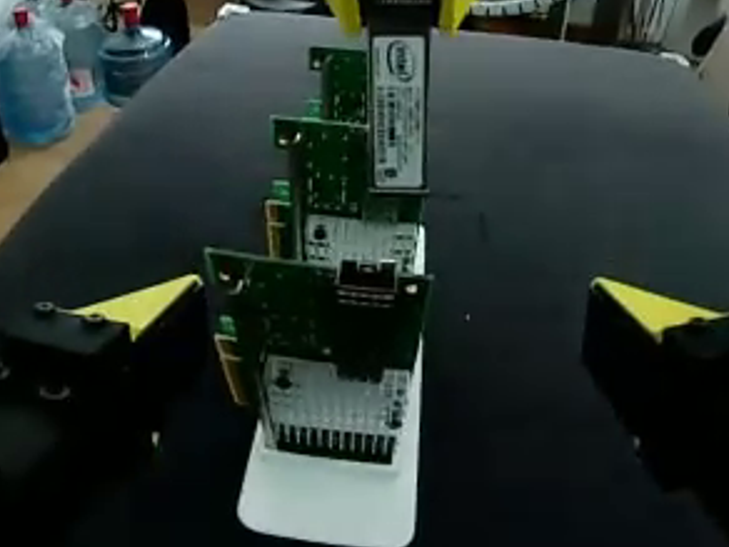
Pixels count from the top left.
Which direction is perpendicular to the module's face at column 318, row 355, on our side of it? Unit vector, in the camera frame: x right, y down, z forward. (-0.12, 0.67, -0.74)
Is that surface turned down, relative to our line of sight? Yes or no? Yes.
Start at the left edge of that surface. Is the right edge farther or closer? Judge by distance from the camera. Closer.
